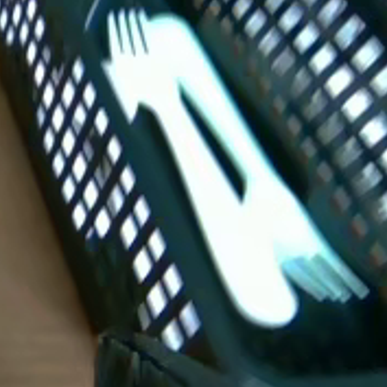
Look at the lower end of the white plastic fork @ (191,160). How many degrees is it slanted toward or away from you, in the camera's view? Toward me by 27 deg.
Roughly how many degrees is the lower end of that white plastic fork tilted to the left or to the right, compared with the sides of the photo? To the right by 30 deg.
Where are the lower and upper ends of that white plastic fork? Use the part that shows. (285,324) and (107,15)
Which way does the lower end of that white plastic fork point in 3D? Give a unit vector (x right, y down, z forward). (0.38, 0.83, -0.41)
